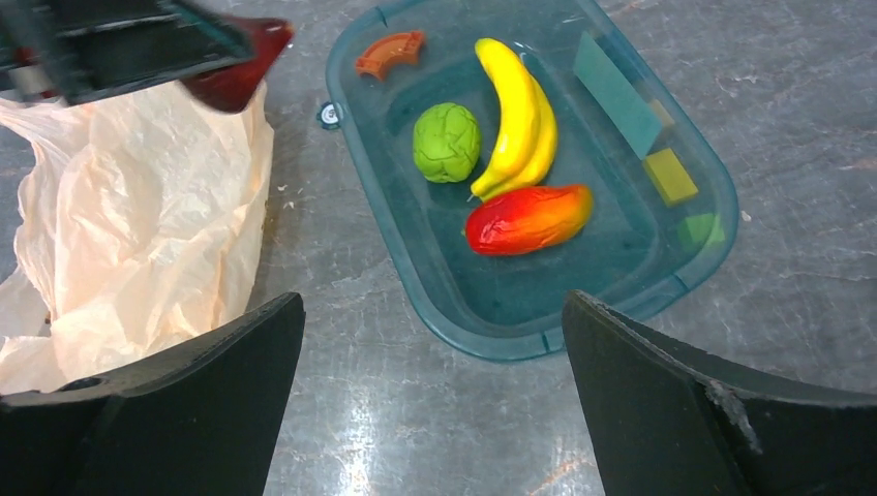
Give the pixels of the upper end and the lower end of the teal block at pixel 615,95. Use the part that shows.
573,42 and 658,149
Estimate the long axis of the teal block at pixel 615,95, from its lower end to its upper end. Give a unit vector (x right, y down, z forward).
x=-0.37, y=-0.83, z=0.42
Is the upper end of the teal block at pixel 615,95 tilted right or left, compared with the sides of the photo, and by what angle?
left by 39 degrees
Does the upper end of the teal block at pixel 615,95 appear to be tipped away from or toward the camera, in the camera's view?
away
